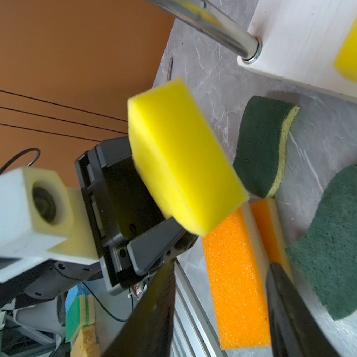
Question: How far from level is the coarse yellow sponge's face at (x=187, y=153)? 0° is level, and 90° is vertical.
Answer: 68 deg.

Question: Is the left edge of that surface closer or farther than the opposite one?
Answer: Closer.

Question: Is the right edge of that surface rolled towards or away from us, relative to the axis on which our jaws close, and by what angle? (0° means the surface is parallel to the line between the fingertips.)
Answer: Away from us by 20 deg.

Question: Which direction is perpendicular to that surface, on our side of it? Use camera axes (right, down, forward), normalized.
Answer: (0.17, -0.11, -0.98)

